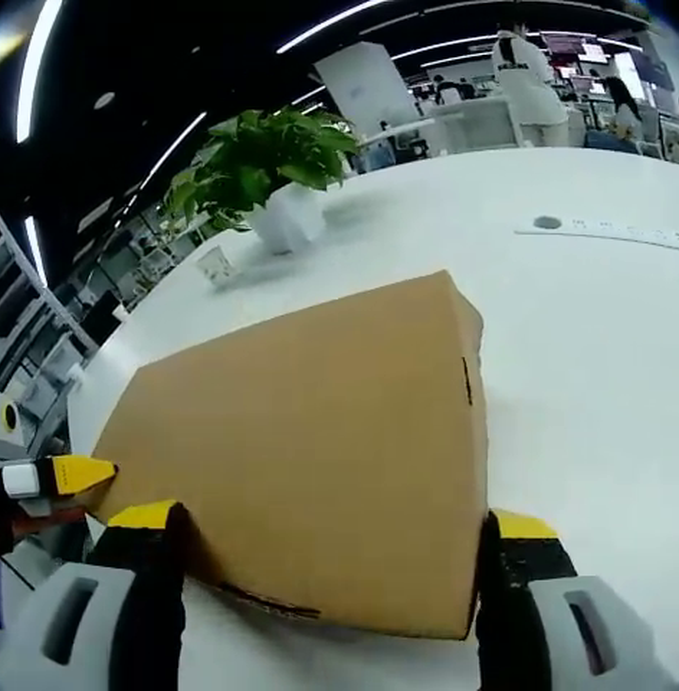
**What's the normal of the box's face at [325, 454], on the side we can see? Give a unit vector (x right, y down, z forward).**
[-0.42, -0.67, -0.61]

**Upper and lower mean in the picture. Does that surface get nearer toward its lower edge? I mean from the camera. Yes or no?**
Yes

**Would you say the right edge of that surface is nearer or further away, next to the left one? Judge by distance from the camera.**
Nearer

